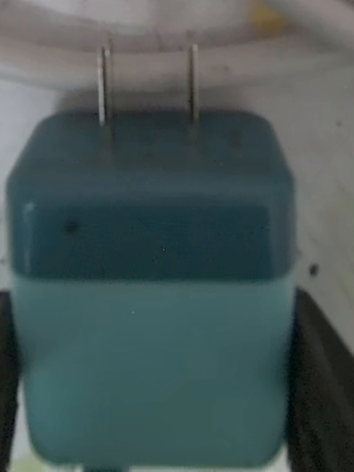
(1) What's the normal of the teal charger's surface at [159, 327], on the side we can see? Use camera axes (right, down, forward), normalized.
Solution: [0.00, 0.52, -0.85]
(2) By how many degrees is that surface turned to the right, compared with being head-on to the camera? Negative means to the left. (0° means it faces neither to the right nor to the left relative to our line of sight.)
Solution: -2
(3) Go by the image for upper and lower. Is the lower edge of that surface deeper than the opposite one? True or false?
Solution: True.
